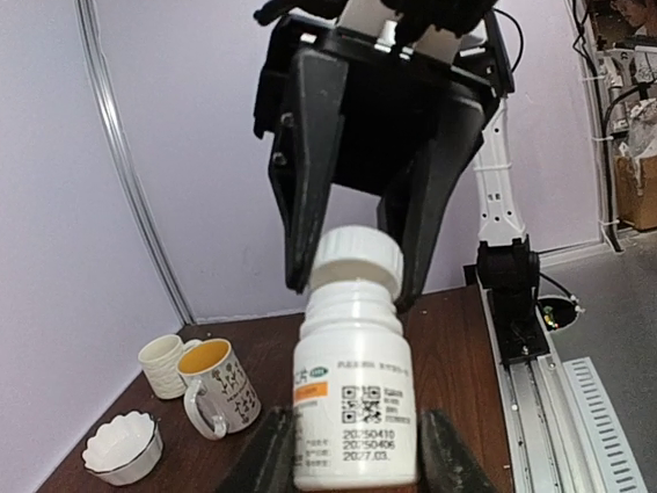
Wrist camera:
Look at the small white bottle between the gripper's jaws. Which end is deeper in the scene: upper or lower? upper
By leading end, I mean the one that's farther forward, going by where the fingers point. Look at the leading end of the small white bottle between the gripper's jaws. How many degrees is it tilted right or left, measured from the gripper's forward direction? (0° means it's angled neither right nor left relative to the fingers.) 1° left
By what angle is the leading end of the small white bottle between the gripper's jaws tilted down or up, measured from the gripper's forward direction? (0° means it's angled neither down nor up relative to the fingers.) 25° up
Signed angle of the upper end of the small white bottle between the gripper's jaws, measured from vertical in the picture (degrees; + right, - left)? -1
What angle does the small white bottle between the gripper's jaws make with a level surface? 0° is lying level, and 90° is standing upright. 31°
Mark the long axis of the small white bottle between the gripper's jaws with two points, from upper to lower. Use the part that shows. column 354, row 226 and column 360, row 492
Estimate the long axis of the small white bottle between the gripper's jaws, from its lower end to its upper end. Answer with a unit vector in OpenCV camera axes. (0.03, -0.79, 0.62)
